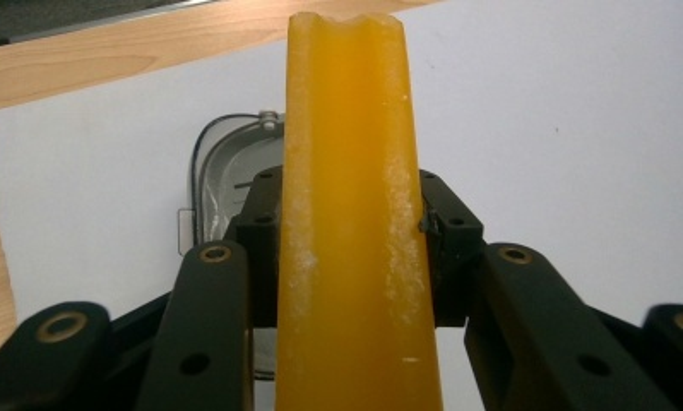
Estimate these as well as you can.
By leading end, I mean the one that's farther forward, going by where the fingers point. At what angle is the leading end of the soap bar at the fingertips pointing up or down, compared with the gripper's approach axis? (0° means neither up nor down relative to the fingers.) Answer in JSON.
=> {"direction": "up", "degrees": 53}
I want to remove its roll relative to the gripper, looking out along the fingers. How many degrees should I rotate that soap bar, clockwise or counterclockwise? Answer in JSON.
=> {"turn": "clockwise", "degrees": 1}
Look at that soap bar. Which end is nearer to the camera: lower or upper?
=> Lower
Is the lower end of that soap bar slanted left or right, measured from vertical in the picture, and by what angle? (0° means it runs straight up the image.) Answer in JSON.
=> {"direction": "right", "degrees": 3}
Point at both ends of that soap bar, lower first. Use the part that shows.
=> x=362, y=410 and x=344, y=10
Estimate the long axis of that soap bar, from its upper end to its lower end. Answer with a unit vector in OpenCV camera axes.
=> x=0.03, y=0.94, z=-0.34
